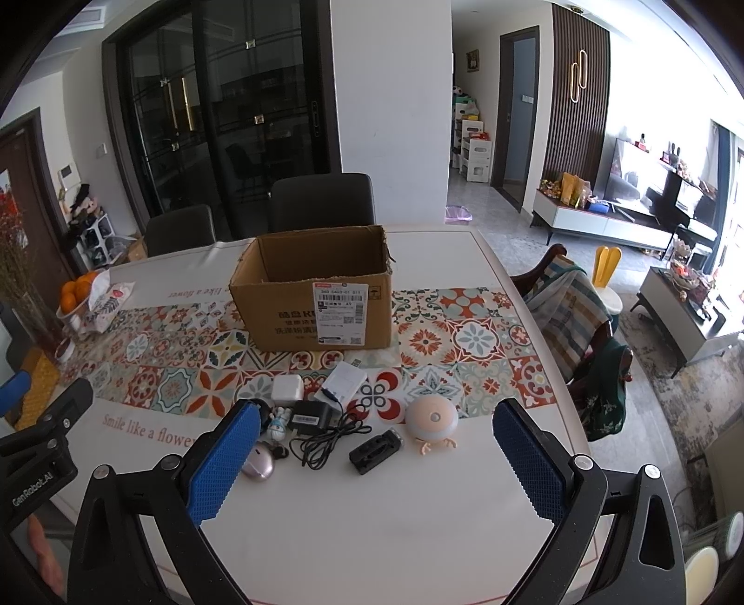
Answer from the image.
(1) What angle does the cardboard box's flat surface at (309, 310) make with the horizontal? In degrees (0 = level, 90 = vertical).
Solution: 89°
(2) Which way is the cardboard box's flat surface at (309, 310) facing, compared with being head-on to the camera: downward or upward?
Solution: down
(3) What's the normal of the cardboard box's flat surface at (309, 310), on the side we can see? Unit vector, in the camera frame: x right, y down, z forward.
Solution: x=-0.01, y=0.67, z=-0.74
